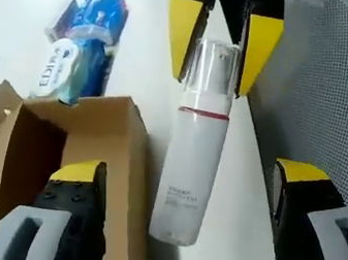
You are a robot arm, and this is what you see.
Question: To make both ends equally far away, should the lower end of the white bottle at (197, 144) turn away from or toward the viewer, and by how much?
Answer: Turn it toward the viewer by 5 degrees

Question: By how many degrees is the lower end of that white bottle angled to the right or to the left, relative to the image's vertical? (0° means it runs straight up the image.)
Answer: To the left by 13 degrees

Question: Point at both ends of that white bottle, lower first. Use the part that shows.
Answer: (172, 245) and (218, 41)

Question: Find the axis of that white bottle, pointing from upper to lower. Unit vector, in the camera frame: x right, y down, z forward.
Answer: x=-0.22, y=0.97, z=0.03

